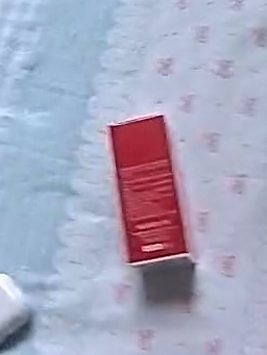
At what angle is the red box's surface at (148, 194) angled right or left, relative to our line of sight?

left by 12 degrees

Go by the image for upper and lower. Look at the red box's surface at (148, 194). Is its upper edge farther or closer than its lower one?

farther

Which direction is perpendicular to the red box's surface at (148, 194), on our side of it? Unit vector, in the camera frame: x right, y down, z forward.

[-0.22, -0.26, -0.94]

